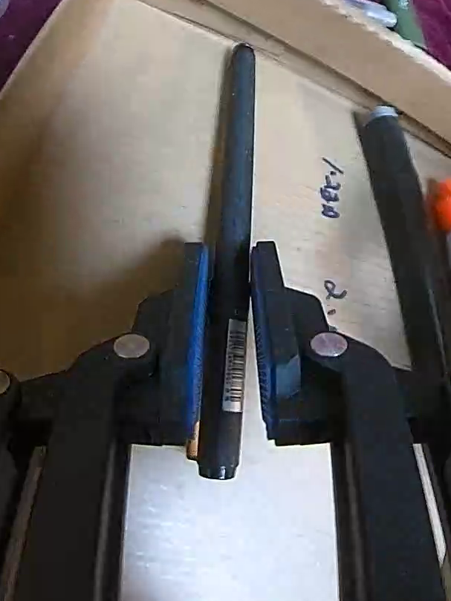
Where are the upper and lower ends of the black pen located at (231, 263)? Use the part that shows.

(242, 44) and (218, 479)

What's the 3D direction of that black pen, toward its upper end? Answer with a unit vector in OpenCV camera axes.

[0.06, -0.97, 0.24]

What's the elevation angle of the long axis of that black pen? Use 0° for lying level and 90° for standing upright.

5 deg

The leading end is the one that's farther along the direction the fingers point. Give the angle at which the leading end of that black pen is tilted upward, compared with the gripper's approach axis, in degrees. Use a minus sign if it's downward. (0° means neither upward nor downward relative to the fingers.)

40

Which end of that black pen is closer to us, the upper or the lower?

lower

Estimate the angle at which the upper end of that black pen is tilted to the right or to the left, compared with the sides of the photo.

right by 3 deg

